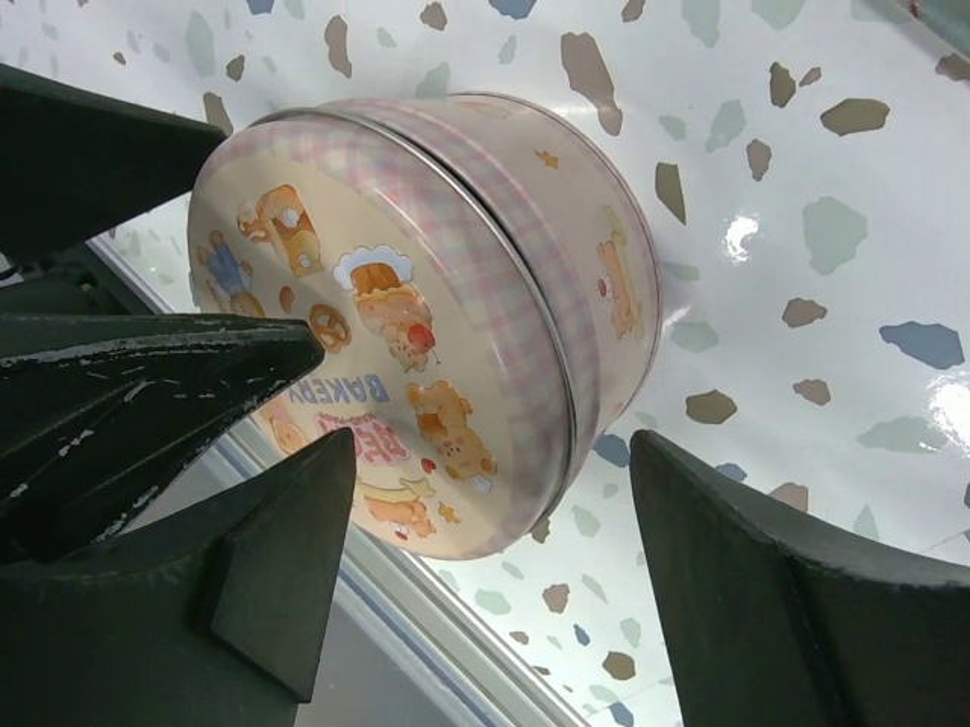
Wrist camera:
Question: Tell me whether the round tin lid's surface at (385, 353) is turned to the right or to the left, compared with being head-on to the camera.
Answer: Left

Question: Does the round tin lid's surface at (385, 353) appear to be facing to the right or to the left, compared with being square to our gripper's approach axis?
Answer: Left

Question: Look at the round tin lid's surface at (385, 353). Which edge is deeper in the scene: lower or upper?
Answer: Lower

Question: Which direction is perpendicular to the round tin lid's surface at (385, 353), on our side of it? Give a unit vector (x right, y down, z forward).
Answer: x=-0.56, y=0.46, z=-0.69

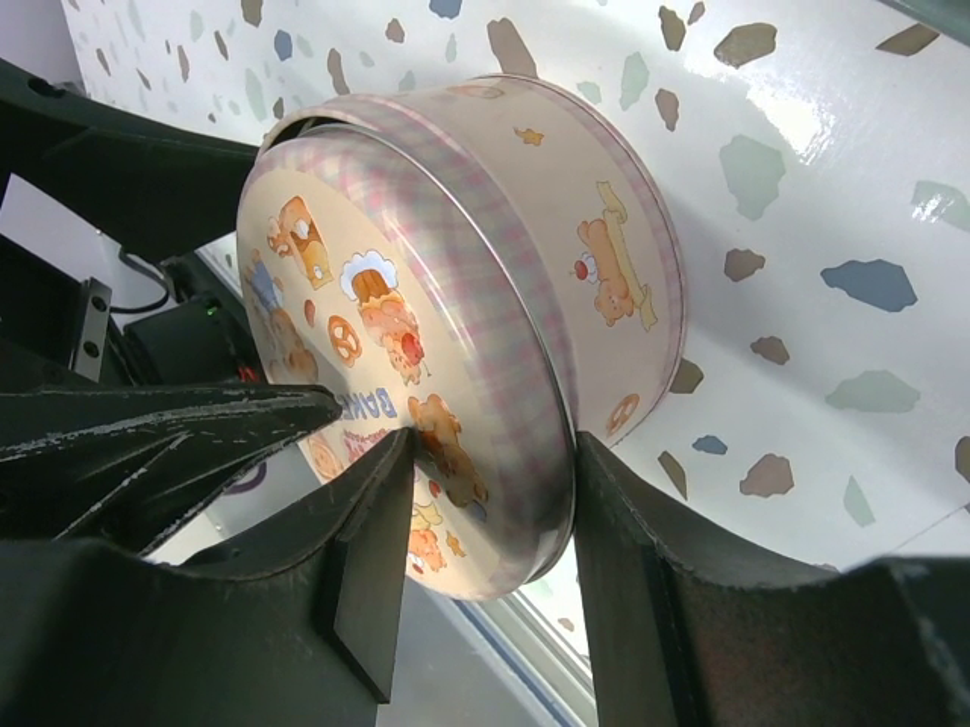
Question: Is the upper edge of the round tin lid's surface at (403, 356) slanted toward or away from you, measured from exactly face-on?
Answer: Toward

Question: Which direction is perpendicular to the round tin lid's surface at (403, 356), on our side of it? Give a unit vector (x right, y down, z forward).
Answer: x=-0.70, y=0.39, z=-0.59

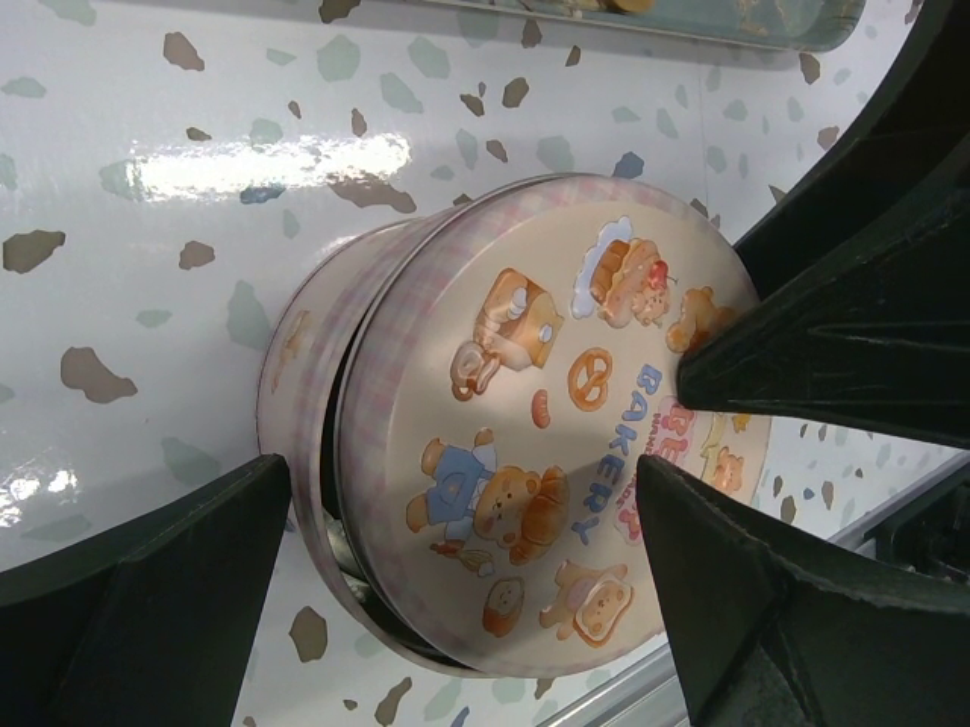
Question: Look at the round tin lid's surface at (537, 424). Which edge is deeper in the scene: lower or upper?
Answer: Lower

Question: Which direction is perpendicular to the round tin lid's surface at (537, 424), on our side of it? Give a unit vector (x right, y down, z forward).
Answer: x=0.47, y=0.15, z=-0.87

